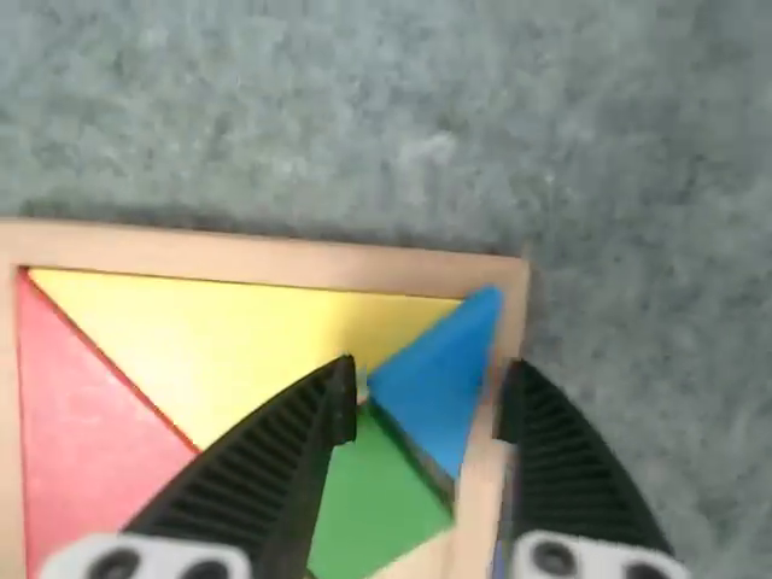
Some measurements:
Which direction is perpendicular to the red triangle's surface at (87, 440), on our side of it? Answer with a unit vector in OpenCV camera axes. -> [-0.02, 0.17, -0.99]
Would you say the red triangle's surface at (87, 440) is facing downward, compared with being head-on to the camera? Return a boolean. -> True
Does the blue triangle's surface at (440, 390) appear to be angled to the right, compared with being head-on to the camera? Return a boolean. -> True
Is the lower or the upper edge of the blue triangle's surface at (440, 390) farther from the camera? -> Lower.
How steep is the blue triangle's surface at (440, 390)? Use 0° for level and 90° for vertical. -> 8 degrees.
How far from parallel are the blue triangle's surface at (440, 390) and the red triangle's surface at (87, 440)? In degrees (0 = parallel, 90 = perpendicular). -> 8 degrees.
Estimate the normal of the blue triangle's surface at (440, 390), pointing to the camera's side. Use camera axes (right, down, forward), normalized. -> [0.11, 0.15, -0.98]
